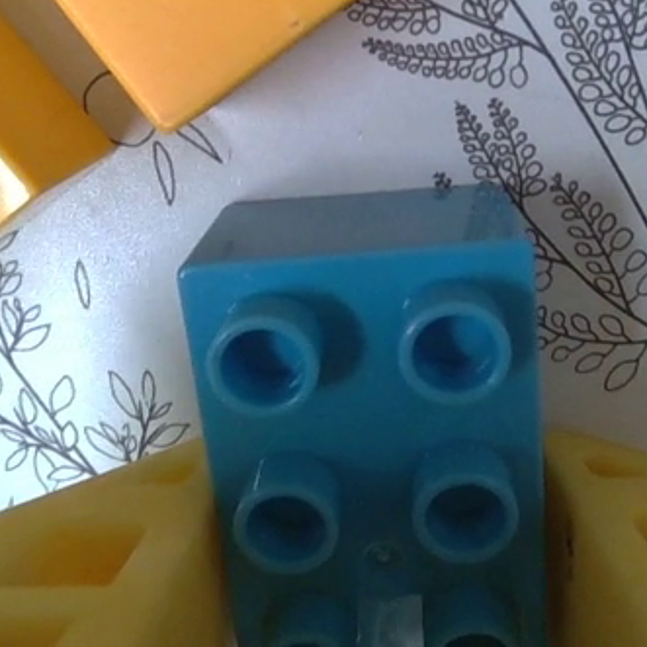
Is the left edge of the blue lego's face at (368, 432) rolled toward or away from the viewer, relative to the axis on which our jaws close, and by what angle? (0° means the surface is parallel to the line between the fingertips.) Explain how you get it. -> Normal (right, down, forward): x=-0.06, y=0.41, z=-0.91
Line between the fingertips: x=1.00, y=-0.01, z=-0.08
Result: 0 deg
